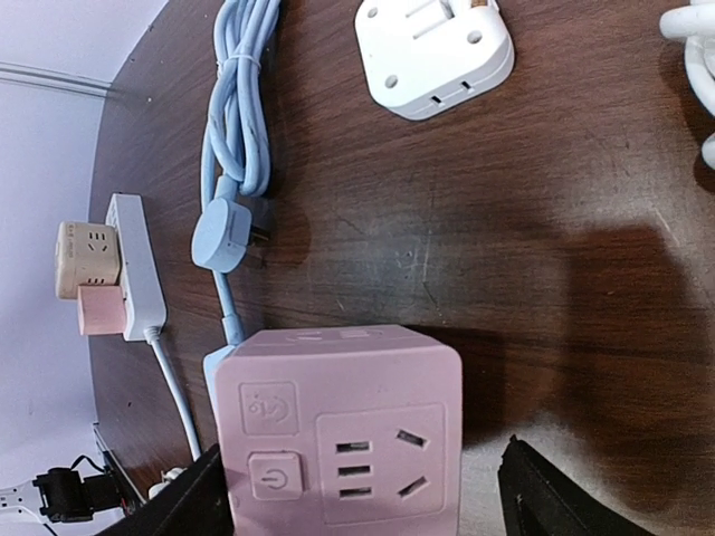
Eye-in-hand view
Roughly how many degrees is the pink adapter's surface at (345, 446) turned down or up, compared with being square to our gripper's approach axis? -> Up by 32°.
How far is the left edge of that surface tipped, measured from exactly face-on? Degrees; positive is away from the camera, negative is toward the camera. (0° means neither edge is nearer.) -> -4
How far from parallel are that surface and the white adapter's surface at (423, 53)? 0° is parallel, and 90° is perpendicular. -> 47°.
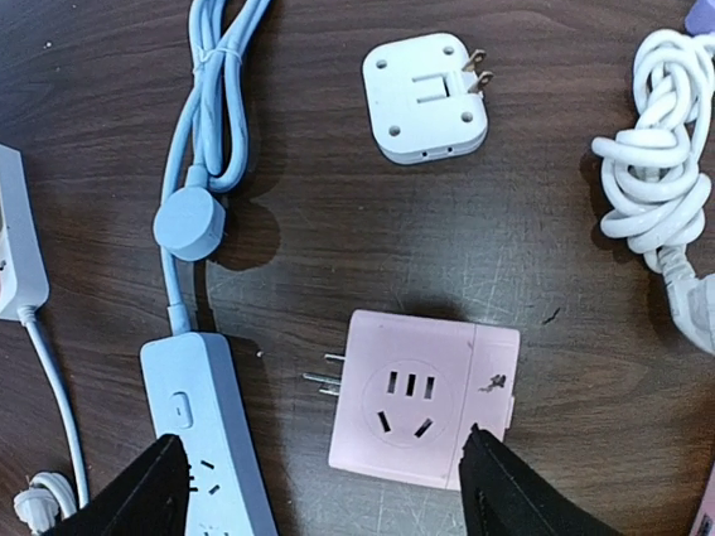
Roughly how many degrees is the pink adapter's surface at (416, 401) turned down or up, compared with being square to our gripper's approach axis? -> Up by 36°.
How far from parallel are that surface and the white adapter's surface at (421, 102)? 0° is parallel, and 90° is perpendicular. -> 1°.
